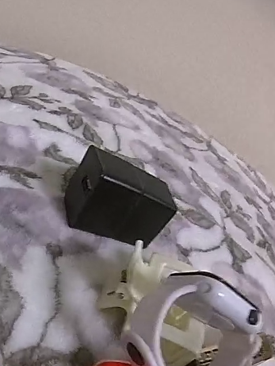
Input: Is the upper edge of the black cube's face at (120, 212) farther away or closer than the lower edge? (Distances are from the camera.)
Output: Closer
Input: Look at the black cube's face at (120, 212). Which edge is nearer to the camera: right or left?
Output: The left edge
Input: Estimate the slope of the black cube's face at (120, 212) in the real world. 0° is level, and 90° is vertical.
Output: 87°
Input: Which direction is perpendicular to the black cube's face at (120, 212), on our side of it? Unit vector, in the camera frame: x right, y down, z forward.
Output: x=0.28, y=0.58, z=-0.76
